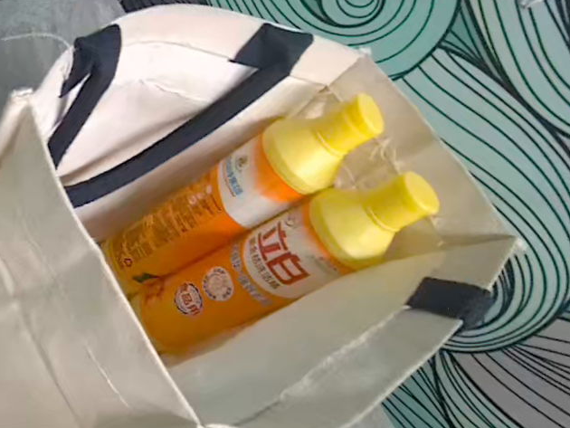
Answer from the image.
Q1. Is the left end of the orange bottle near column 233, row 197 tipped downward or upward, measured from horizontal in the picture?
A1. Downward.

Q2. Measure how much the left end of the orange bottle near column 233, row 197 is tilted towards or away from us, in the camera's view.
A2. Away from us by 23°.

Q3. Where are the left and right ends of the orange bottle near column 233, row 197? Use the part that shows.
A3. column 113, row 273 and column 378, row 105

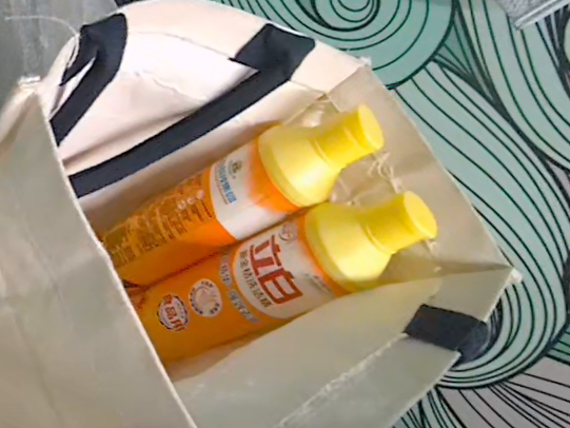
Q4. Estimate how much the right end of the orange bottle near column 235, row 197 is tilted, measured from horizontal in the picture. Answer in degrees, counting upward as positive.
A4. 29

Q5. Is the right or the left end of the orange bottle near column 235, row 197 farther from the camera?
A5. The left end.

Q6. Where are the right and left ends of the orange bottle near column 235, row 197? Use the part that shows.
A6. column 376, row 119 and column 113, row 264

